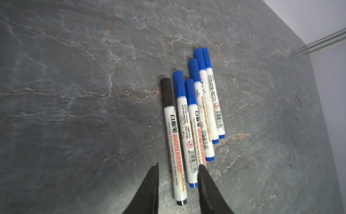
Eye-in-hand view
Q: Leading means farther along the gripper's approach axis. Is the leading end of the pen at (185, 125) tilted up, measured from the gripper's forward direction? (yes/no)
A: Yes.
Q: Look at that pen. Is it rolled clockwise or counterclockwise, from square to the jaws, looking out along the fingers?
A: Counterclockwise.
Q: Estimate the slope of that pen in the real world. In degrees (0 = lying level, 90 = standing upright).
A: 1°.
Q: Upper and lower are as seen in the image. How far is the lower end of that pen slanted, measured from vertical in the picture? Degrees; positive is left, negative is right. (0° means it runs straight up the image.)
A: -8
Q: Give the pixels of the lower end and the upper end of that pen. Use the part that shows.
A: (194, 187) and (177, 70)
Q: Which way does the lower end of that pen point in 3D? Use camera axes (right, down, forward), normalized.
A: [0.14, 0.98, -0.14]
